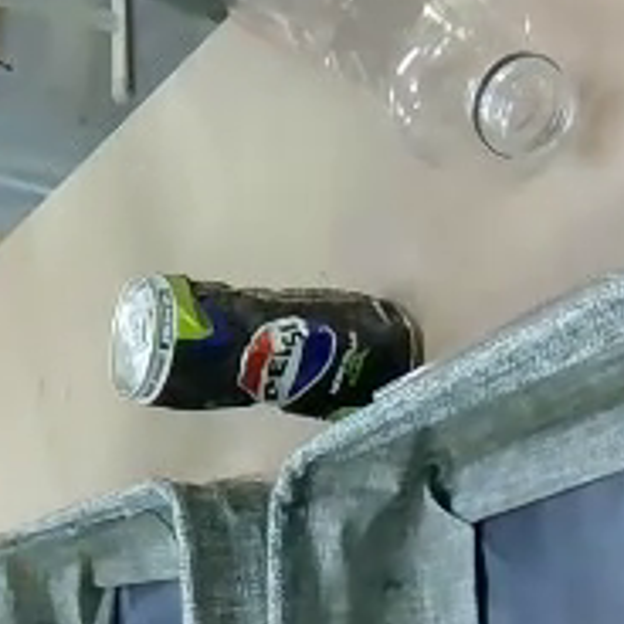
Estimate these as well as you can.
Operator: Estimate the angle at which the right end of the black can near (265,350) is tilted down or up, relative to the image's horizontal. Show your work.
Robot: Ends: right (418,358); left (112,342)
Result: 3 degrees down
